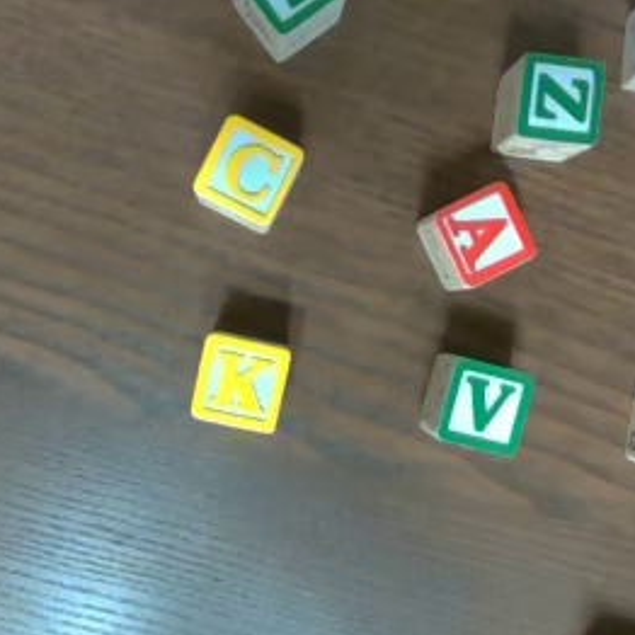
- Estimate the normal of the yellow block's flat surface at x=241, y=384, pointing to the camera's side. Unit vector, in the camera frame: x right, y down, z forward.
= x=0.08, y=0.02, z=-1.00
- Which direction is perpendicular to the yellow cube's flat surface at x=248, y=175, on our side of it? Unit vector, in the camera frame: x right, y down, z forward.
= x=0.09, y=0.06, z=-0.99
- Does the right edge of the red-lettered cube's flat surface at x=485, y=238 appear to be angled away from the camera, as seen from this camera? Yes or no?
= yes
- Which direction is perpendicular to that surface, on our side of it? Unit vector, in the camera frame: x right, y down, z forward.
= x=0.07, y=0.03, z=-1.00
